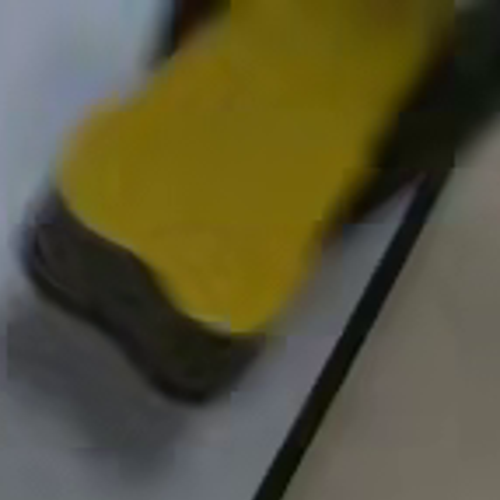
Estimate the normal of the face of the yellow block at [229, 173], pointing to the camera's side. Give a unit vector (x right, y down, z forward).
x=0.27, y=-0.57, z=-0.78

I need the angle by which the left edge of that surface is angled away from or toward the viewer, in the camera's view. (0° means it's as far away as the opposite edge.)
18° toward the viewer

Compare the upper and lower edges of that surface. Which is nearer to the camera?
the lower edge

